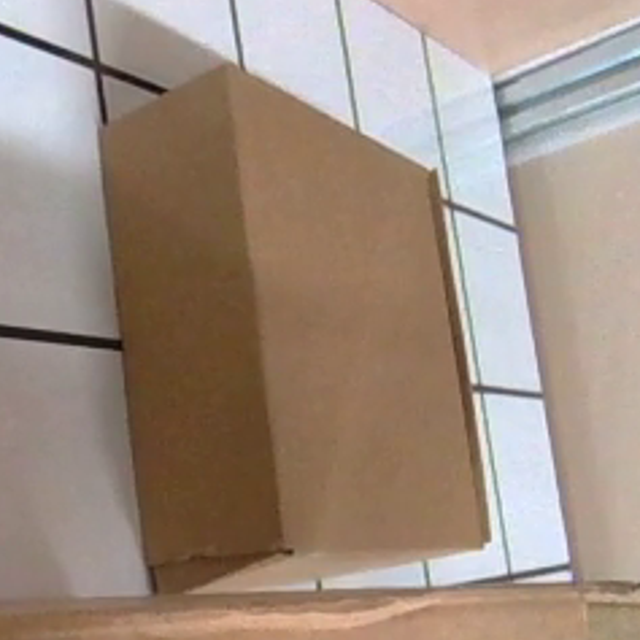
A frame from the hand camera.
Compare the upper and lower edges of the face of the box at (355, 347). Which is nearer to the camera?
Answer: lower
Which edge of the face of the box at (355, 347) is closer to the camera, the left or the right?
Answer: left
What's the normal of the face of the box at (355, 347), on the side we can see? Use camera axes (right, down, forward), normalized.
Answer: x=0.86, y=-0.24, z=-0.44
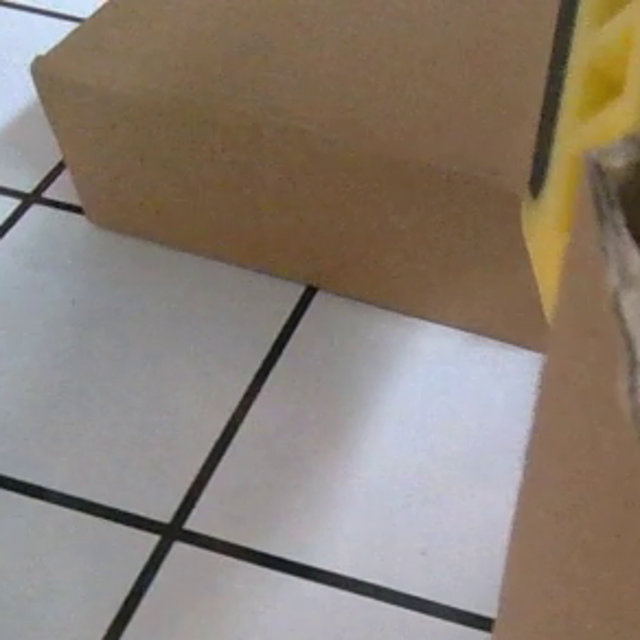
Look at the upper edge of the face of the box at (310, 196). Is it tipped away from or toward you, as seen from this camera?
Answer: toward
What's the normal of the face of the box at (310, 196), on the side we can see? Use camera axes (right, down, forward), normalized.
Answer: x=-0.42, y=0.64, z=-0.64
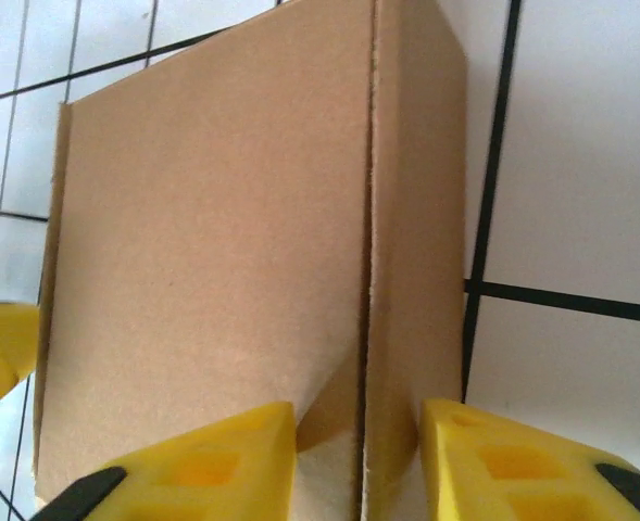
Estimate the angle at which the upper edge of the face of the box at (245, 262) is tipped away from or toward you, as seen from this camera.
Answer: away by 8°
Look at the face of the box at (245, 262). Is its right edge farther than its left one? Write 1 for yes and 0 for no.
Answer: 0
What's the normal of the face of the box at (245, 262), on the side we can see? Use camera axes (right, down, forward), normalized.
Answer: x=-0.62, y=-0.09, z=-0.78
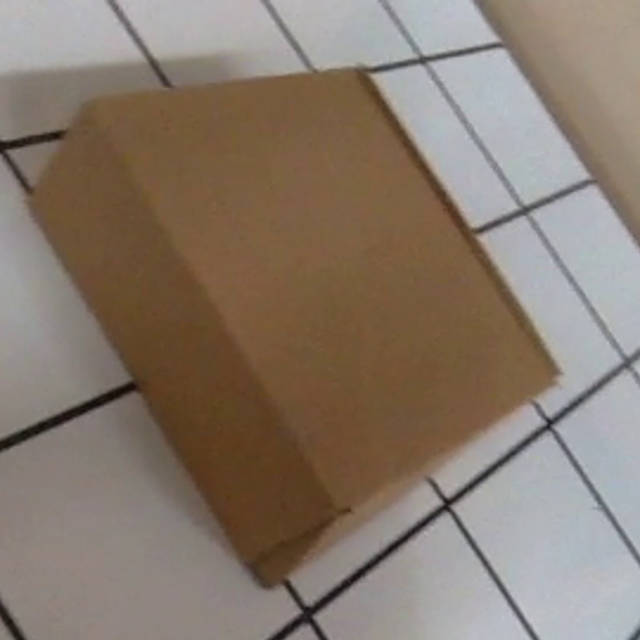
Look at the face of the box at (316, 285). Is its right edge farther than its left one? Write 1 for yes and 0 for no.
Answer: 1
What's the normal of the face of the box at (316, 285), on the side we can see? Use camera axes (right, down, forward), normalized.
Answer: x=0.61, y=-0.52, z=-0.60
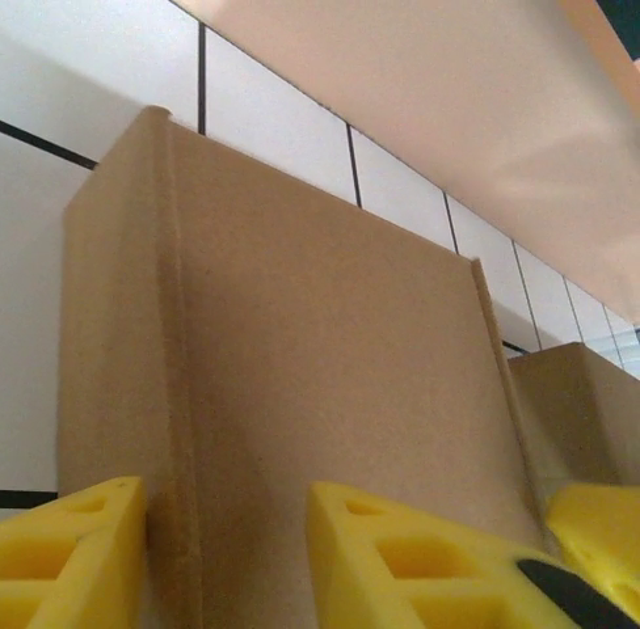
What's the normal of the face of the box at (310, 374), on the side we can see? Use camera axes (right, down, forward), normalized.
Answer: x=0.73, y=-0.32, z=-0.61
